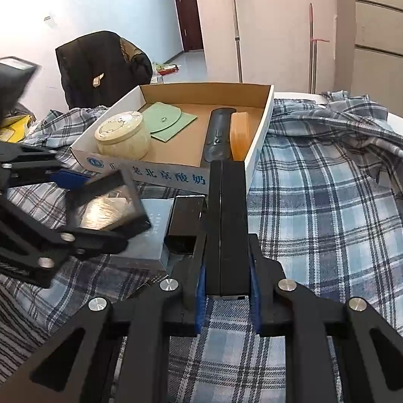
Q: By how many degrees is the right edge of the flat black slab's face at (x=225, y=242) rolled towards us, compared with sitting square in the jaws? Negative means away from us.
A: -3
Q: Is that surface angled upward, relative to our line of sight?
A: yes
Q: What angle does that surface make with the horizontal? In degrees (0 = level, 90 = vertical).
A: 12°
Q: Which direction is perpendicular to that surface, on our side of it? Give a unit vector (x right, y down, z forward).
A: [-0.03, -0.55, -0.83]
